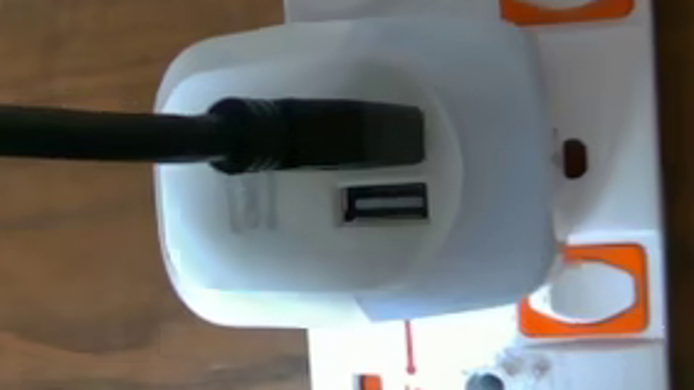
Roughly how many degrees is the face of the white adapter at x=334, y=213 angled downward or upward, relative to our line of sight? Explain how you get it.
Normal (right, down, forward): x=-0.35, y=0.13, z=-0.93
Result: 9° downward
